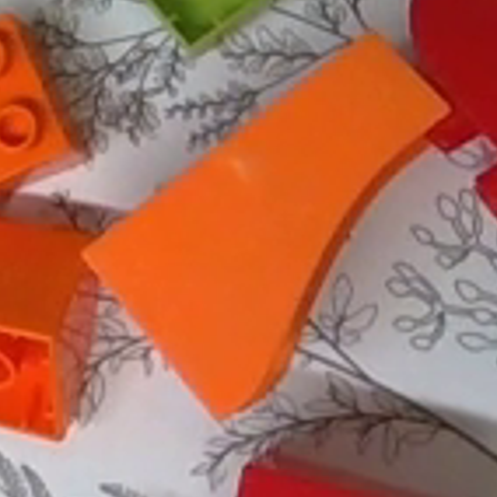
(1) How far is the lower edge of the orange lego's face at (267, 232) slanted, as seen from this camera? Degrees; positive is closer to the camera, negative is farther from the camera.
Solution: 3
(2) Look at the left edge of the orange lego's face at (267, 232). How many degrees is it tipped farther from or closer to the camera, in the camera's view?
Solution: farther from the camera by 6°
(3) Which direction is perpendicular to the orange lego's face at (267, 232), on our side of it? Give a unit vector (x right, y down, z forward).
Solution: [-0.12, -0.04, -0.99]
